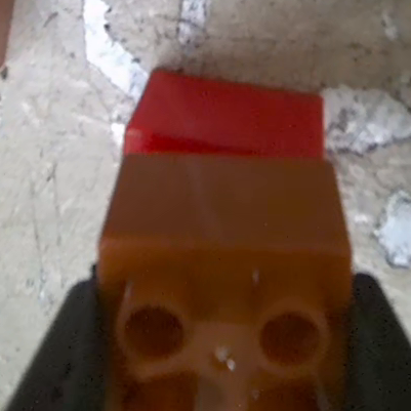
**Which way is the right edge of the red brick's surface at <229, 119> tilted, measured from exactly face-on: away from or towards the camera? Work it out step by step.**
Normal (right, down, forward): [0.10, -0.70, -0.71]
Result: Away

